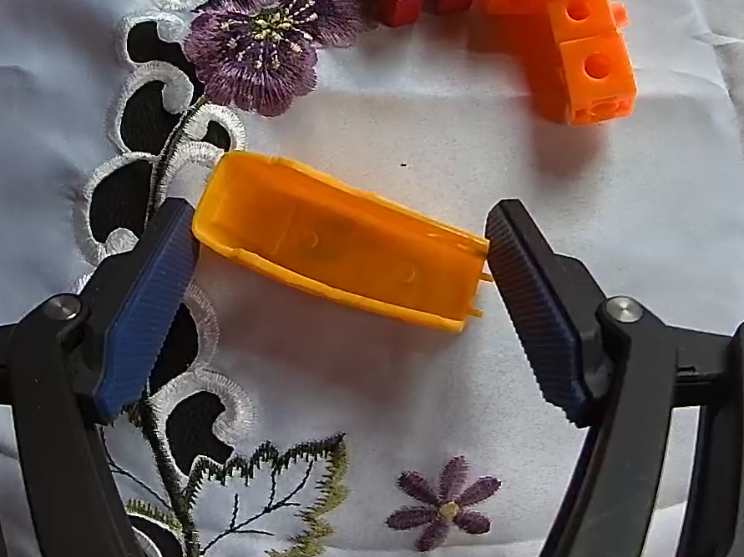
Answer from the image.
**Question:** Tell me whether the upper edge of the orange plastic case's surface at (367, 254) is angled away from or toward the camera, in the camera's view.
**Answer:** toward

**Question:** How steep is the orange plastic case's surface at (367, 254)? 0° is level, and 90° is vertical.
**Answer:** 17 degrees

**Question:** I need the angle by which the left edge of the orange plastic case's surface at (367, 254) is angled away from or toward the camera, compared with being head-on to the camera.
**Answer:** toward by 6 degrees

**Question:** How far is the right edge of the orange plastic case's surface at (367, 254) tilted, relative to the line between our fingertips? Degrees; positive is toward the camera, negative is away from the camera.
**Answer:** -2

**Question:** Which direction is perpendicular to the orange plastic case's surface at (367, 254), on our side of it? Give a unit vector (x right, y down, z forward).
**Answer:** (0.10, 0.27, -0.96)

